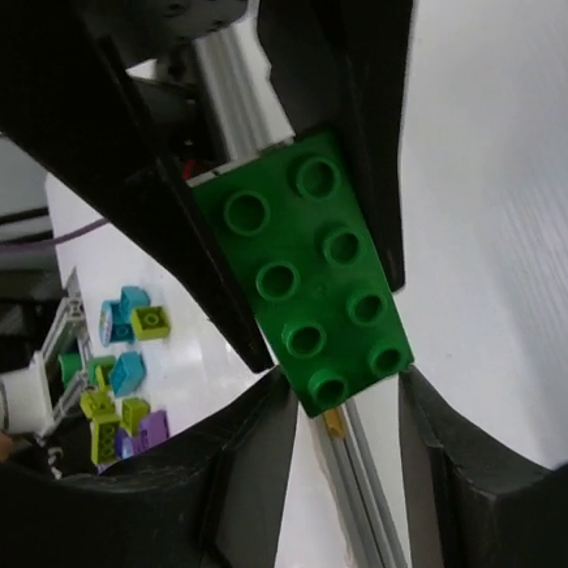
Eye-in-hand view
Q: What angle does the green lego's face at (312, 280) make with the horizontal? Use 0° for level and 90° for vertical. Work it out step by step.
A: Normal (right, down, forward): (0.20, 0.31, -0.93)
Up: (-0.83, 0.04, -0.56)
Result: 68°.
